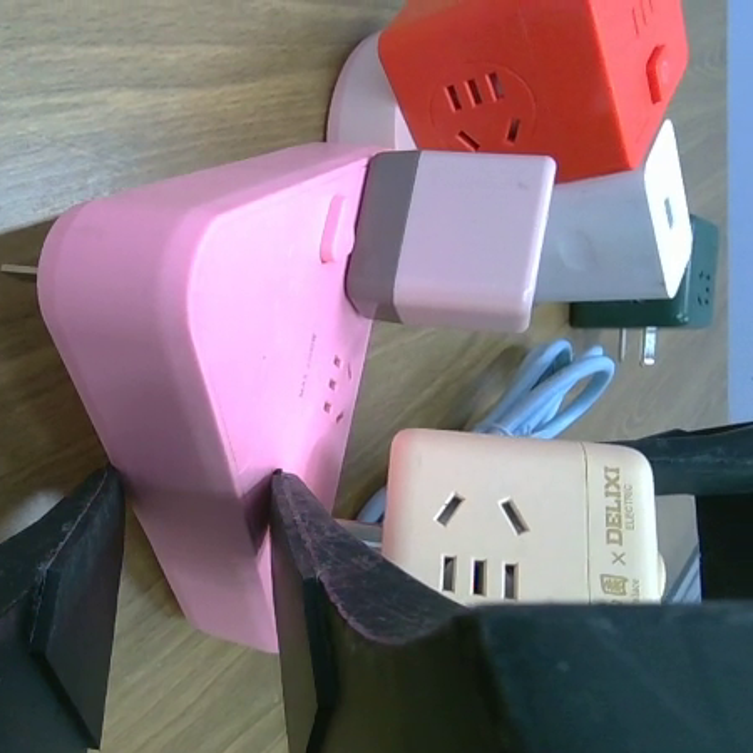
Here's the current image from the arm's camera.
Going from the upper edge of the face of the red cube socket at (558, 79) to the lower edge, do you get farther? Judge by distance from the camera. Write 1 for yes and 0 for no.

1

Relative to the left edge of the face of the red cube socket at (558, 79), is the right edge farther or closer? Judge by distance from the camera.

closer

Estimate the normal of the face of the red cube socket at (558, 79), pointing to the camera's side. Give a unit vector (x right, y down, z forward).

[-0.40, 0.73, -0.56]

